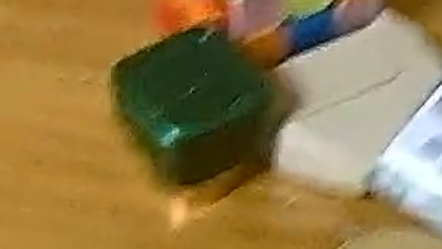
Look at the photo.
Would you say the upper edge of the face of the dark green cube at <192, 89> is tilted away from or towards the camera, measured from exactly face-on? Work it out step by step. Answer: Normal (right, down, forward): [-0.01, -0.60, -0.80]
Result: Away from the camera.
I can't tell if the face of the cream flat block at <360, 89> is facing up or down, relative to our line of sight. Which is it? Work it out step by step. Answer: Normal (right, down, forward): [0.01, -0.58, -0.82]
Result: Up.
